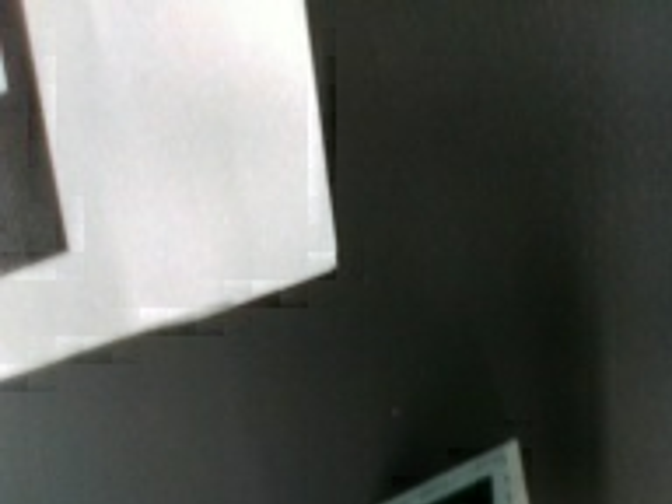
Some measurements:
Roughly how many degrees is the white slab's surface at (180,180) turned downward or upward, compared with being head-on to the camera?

6° down

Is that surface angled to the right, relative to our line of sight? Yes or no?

No

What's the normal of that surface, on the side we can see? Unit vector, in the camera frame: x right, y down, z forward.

(-0.20, 0.15, -0.97)

